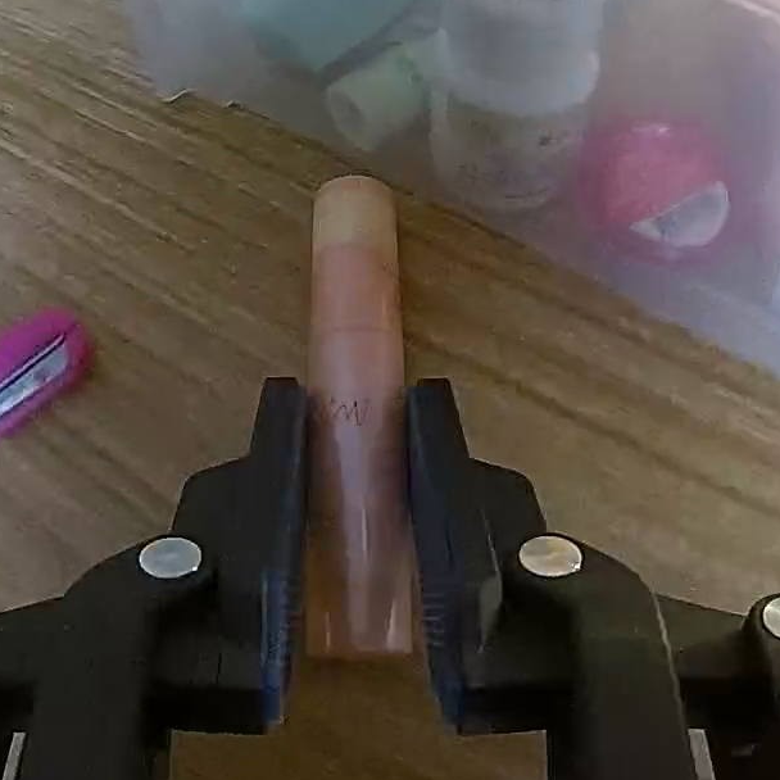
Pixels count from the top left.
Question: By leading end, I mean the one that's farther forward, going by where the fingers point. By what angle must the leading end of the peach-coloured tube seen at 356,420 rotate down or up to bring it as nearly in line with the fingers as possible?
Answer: turn it down by 40 degrees

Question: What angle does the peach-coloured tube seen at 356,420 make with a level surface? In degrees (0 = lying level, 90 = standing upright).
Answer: 2 degrees

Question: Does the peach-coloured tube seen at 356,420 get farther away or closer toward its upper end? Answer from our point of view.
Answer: farther away

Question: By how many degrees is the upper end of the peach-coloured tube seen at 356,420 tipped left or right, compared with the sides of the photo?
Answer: left by 1 degree

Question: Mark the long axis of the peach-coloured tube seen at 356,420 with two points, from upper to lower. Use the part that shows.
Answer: 350,176 and 361,662

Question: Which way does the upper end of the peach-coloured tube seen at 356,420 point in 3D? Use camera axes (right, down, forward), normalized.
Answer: x=-0.04, y=-0.92, z=0.38

